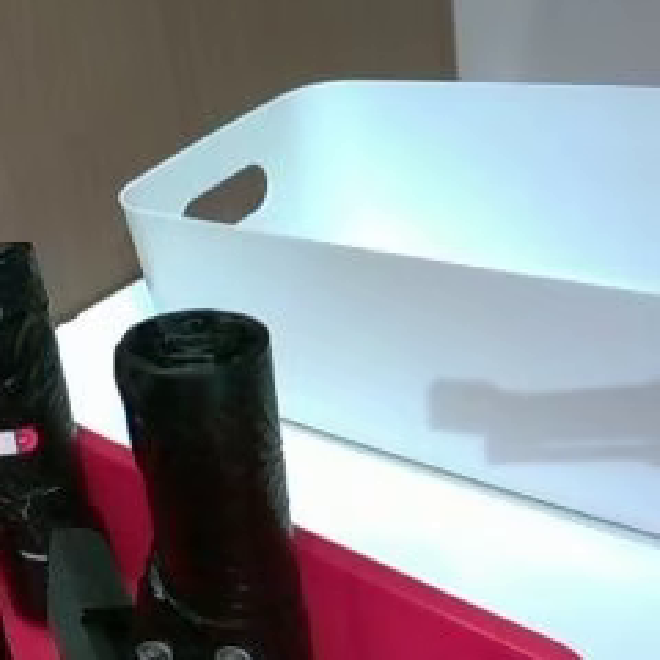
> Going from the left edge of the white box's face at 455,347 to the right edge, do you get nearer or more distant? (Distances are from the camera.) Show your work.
Normal (right, down, forward): x=-0.54, y=0.52, z=-0.66
Result: nearer
